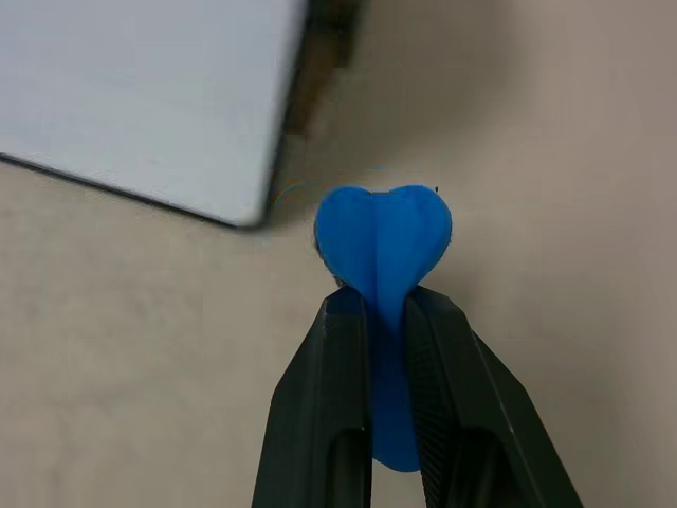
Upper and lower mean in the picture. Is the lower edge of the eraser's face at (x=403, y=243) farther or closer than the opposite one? closer
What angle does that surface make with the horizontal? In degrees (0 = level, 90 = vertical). 20°
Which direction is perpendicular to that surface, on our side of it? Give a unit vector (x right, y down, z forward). (-0.16, -0.32, -0.93)
